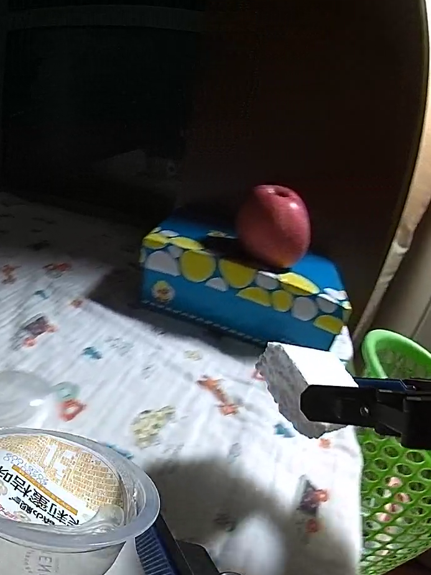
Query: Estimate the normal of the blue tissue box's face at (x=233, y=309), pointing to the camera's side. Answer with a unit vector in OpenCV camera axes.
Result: (-0.19, 0.45, -0.87)
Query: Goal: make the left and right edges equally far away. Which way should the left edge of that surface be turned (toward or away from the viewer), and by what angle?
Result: turn it 11° toward the viewer
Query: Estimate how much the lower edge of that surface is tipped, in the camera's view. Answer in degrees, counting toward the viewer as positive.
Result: -30
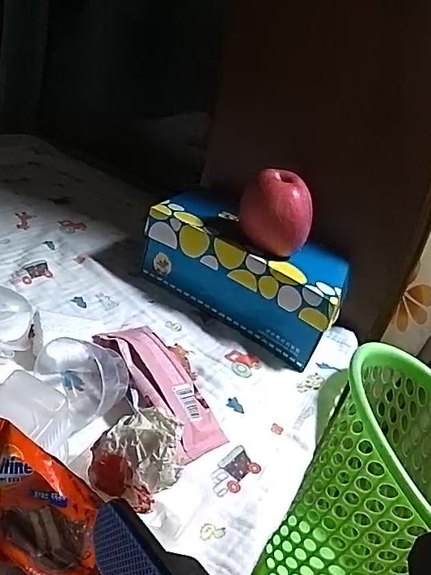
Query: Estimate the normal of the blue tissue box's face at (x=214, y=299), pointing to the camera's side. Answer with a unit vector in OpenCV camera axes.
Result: (-0.40, 0.39, -0.83)
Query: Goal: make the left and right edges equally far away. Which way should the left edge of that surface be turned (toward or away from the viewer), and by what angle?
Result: turn it 26° toward the viewer
